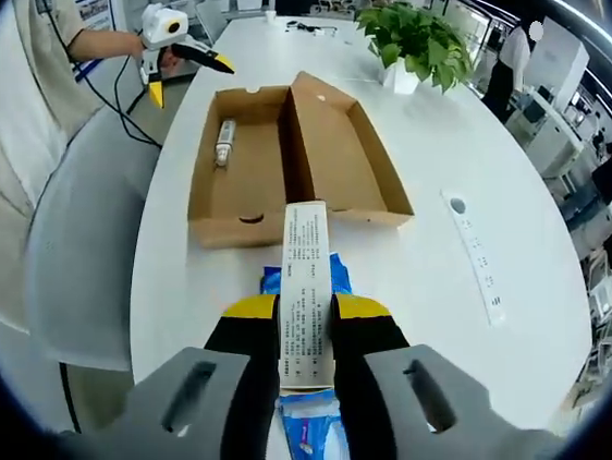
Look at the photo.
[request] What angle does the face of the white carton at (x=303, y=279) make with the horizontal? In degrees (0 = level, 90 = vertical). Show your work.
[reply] Normal (right, down, forward): x=-0.04, y=-0.57, z=-0.82
Up: x=0.08, y=-0.46, z=-0.89
Result: 10 degrees.
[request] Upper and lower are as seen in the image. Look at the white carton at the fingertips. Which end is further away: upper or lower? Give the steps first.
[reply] Ends: upper (x=304, y=202); lower (x=304, y=389)
Axis, lower to upper (right, down, forward): x=0.00, y=-0.83, z=0.56
Result: The upper end.
